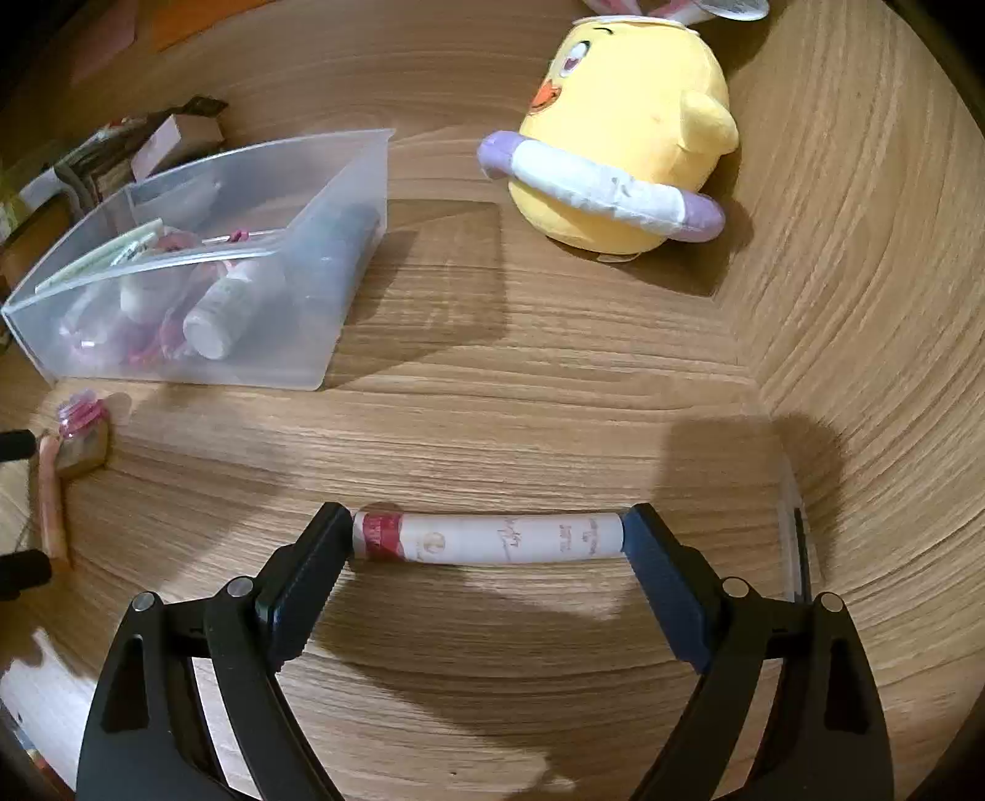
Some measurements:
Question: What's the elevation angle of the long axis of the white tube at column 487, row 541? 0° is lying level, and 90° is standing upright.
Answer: 0 degrees.

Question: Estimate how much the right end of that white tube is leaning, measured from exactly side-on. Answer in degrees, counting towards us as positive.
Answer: -5

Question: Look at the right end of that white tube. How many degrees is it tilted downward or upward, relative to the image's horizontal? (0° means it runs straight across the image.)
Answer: Down by 1 degree.

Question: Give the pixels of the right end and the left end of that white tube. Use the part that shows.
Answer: column 622, row 537 and column 352, row 533

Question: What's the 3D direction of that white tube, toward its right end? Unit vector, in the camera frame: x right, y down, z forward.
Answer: (1.00, 0.04, 0.08)

